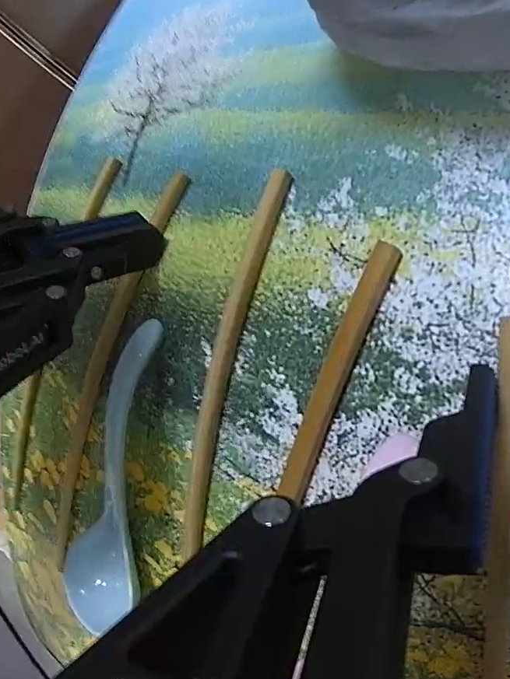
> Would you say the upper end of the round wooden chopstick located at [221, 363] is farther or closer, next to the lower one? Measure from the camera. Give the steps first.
Ends: upper [284, 169]; lower [189, 562]
Axis, lower to upper (right, down, forward): x=0.29, y=-0.95, z=-0.09
Result: Closer.
